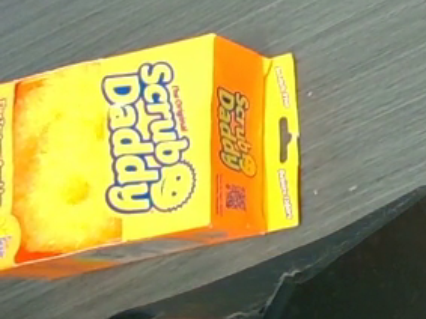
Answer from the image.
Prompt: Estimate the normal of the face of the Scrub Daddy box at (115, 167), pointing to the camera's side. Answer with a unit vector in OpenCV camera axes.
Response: [-0.65, -0.21, -0.73]

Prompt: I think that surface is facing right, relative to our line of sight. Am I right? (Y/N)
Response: N

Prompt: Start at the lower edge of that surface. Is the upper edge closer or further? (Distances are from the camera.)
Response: Further.

